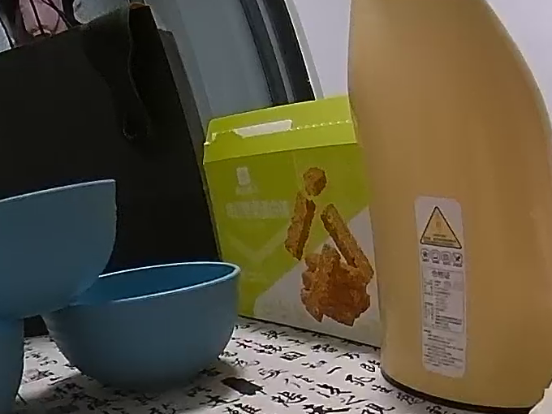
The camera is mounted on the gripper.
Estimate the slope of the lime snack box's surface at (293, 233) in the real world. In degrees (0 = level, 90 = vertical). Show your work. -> Normal (right, down, forward): [-0.72, 0.10, -0.69]
Up: [-0.13, -0.99, -0.05]
Result: 88 deg.
